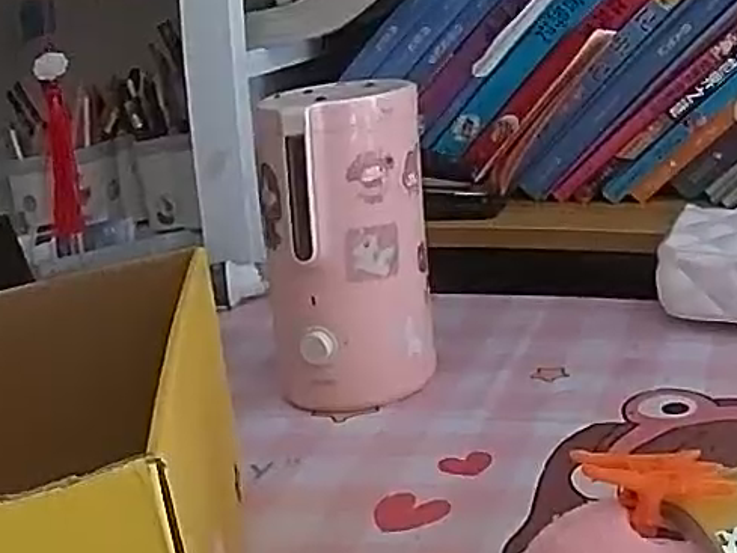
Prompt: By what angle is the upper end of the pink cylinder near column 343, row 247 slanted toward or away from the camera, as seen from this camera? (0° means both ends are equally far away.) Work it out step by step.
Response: Ends: upper column 334, row 83; lower column 358, row 411
Axis, lower to upper (right, down, forward): x=-0.09, y=-0.96, z=-0.26
Result: 14 deg toward

